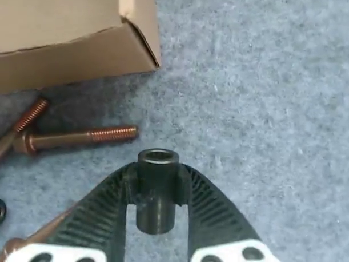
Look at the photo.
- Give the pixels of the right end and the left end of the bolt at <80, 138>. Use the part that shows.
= <138, 131> and <13, 145>
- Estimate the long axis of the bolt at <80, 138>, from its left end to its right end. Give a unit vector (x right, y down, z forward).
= x=0.99, y=-0.11, z=-0.06
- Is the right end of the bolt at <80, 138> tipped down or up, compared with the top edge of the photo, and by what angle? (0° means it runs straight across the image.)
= up by 6°
